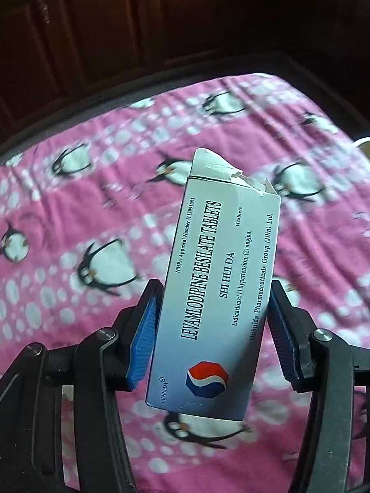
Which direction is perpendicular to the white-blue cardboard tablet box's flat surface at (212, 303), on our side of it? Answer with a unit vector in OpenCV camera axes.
x=-0.04, y=-0.17, z=-0.98
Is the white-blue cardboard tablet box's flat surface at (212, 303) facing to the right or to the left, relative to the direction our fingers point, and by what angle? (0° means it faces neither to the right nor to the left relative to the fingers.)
4 degrees right
